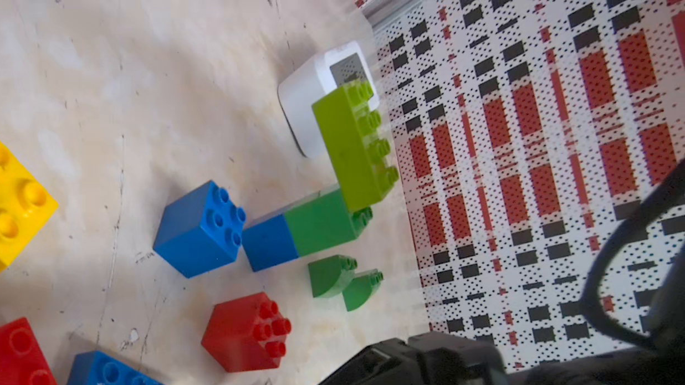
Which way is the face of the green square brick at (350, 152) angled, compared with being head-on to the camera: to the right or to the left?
left

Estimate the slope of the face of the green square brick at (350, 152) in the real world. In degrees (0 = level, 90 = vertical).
90°

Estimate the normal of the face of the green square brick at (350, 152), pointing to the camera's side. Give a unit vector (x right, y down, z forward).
(-0.25, 0.22, -0.94)

